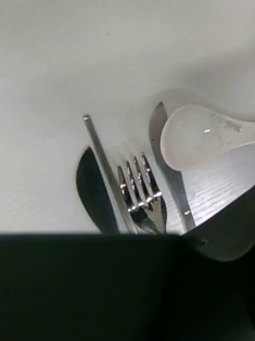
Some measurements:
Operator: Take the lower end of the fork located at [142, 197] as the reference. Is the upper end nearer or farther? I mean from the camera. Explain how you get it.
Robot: Ends: upper [126, 159]; lower [159, 236]
Axis, lower to upper (right, down, forward): (-0.37, -0.88, -0.28)
Result: Nearer
